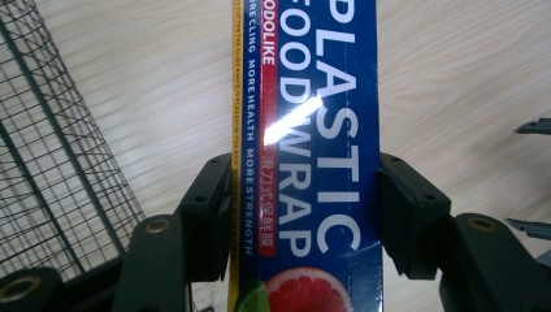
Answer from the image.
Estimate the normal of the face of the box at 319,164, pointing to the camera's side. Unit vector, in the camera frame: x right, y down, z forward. x=0.22, y=-0.11, z=-0.97
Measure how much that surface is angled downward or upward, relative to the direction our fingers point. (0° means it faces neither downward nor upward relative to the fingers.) upward by 24 deg
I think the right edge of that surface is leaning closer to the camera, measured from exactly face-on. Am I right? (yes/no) no
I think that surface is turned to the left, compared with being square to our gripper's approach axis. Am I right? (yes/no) no
